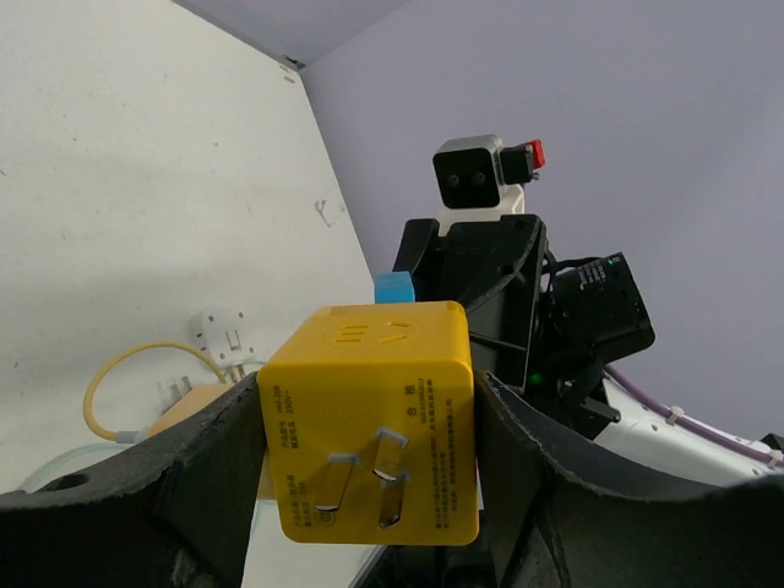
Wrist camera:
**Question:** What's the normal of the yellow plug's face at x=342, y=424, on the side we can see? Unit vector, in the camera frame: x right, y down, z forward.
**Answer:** x=-0.11, y=0.19, z=-0.98

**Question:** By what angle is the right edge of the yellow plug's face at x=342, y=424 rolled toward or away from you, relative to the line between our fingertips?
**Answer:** 6° toward.

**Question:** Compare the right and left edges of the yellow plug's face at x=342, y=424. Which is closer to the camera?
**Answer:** Right.

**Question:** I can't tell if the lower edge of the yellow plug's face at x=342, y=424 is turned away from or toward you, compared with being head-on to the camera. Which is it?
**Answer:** Away.

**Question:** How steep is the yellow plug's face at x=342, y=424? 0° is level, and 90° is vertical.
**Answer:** 77°.

